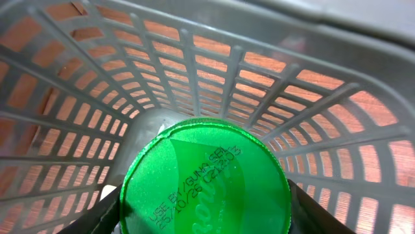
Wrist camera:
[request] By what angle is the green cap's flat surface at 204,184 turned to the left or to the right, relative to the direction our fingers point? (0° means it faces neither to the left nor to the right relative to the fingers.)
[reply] Right by 3 degrees
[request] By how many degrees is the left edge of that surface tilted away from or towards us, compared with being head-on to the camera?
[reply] Towards by 2 degrees
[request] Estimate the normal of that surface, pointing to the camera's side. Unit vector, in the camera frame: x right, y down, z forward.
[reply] [0.04, -0.03, -1.00]
